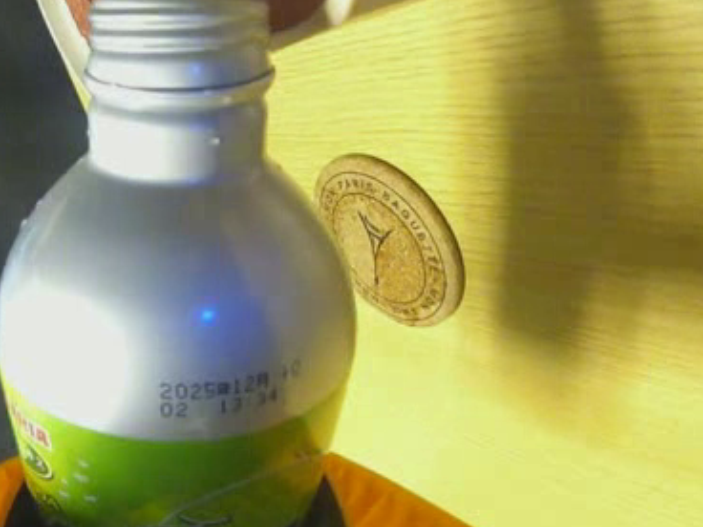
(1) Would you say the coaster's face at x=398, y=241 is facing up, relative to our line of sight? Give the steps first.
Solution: Normal (right, down, forward): (-0.73, 0.51, -0.47)
Result: nope
